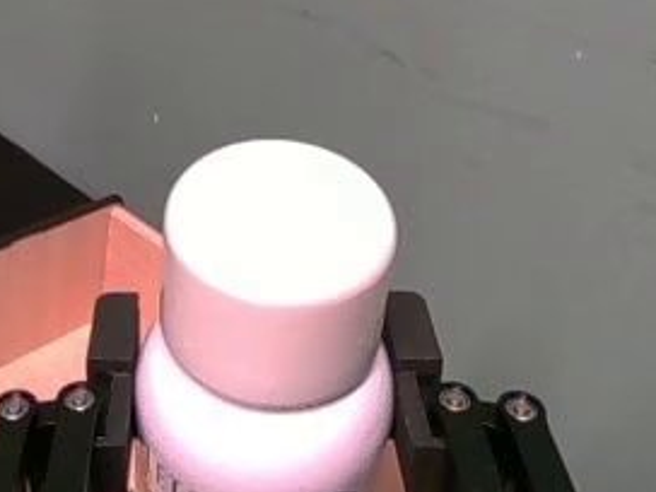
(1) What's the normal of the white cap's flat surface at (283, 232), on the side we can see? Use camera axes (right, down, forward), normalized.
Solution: x=0.08, y=-0.71, z=-0.70
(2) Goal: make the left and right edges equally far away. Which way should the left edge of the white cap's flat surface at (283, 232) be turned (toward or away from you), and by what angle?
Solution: Turn it 4° away from me.
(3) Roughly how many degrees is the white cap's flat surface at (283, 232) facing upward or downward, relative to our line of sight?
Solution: 46° up.
